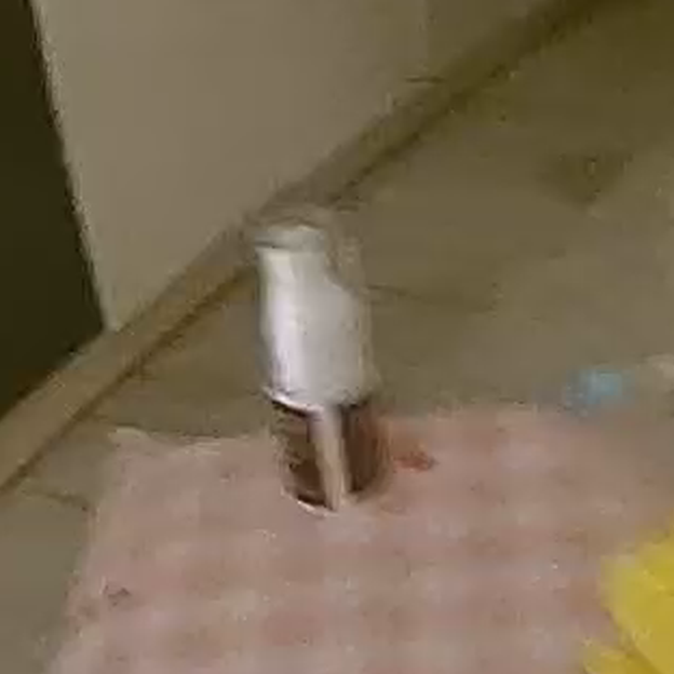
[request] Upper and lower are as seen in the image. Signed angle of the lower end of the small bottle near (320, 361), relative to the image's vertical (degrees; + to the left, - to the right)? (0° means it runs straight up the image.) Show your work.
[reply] Ends: lower (343, 505); upper (299, 217)
Result: -9
